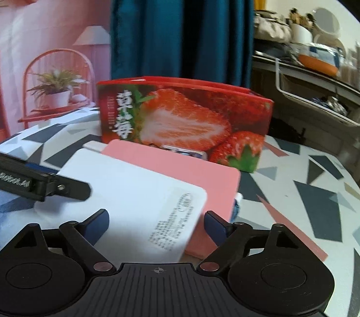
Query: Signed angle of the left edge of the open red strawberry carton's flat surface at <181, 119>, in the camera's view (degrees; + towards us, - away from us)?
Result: -12
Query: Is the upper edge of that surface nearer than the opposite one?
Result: yes
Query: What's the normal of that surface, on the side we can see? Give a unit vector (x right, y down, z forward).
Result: (-0.21, 0.44, -0.87)
